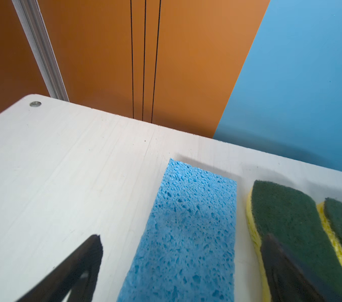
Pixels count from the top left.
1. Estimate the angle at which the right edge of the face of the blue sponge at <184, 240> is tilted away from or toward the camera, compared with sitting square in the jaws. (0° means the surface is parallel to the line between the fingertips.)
11° away.
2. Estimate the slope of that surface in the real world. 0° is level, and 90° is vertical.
0°.
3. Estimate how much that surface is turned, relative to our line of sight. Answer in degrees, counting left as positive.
-12
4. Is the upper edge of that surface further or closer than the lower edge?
Further.
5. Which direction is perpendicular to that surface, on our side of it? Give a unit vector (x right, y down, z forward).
[0.14, -0.65, -0.75]
